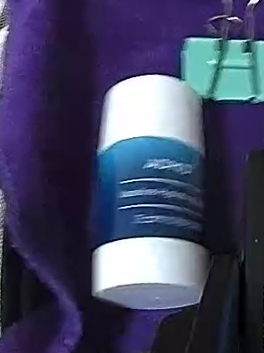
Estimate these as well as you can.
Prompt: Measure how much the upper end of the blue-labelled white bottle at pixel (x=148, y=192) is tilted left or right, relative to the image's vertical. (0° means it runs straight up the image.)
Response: 0 degrees

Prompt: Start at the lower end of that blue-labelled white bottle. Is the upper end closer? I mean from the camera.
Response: no

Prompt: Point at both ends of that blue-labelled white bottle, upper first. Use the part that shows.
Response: (x=151, y=74) and (x=150, y=309)

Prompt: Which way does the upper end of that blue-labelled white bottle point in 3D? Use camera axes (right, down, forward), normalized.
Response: x=0.03, y=-0.89, z=0.45

